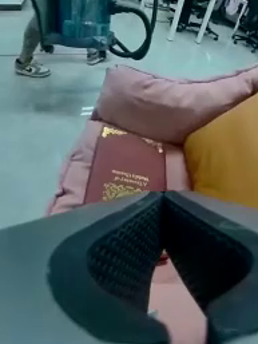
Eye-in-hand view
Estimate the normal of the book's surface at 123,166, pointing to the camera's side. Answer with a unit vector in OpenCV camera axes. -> [0.29, -0.36, -0.89]
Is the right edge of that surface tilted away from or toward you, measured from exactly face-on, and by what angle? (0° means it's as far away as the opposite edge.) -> 17 deg away
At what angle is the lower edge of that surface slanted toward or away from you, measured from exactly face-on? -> 23 deg toward
